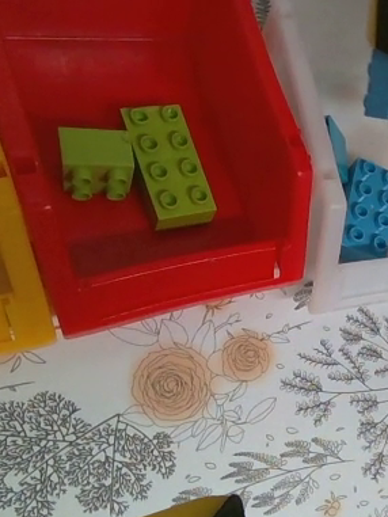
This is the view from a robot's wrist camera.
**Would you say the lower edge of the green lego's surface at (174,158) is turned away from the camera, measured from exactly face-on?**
No

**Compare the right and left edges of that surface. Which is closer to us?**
Left

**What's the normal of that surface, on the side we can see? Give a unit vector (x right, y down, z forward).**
x=0.17, y=-0.35, z=-0.92

